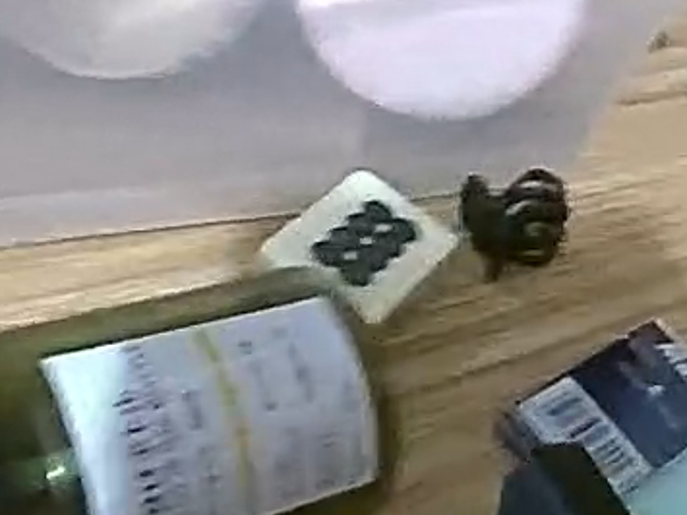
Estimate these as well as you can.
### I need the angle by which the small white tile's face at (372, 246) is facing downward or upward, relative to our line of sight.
45° up.

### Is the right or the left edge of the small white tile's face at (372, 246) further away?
Right.

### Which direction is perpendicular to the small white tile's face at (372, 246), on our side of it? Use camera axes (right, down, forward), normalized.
(0.30, -0.66, -0.69)

